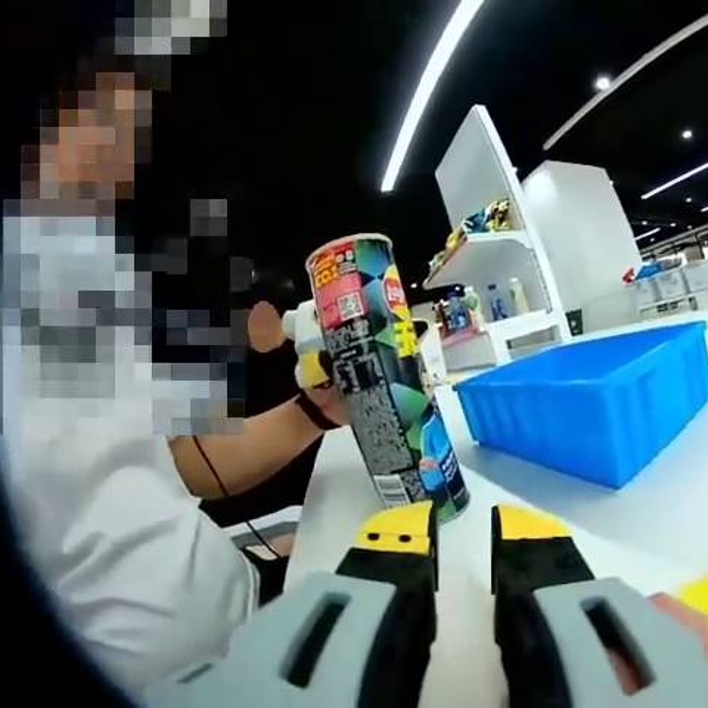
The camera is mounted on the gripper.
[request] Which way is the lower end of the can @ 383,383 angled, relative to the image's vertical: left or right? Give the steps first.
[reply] Ends: lower 436,524; upper 344,237
Result: Right
